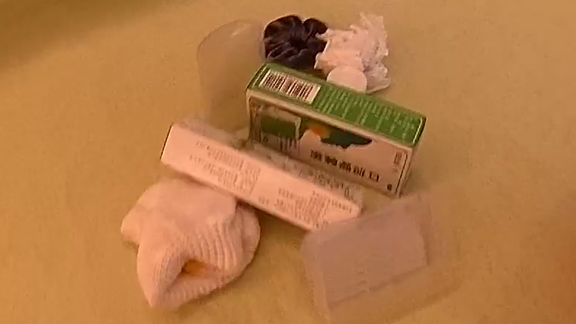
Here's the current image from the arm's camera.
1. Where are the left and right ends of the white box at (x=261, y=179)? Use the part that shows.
(x=166, y=138) and (x=356, y=220)
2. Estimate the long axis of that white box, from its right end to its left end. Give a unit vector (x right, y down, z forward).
[-0.91, -0.39, 0.14]
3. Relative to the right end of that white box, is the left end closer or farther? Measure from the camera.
Farther.
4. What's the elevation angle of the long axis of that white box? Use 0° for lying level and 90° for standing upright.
8 degrees.
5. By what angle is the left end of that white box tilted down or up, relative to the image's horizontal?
23 degrees up.
